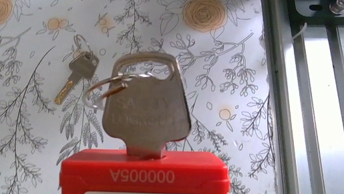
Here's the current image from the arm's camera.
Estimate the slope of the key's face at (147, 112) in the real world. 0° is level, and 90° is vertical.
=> 20°
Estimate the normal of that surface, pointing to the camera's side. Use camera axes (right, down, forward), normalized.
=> (-0.02, -0.03, -1.00)
